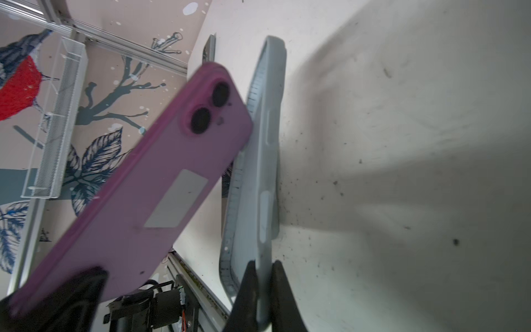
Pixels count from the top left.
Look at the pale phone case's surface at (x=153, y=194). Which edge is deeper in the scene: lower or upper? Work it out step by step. Normal (right, down, forward): [0.76, 0.49, -0.43]
Result: The lower edge
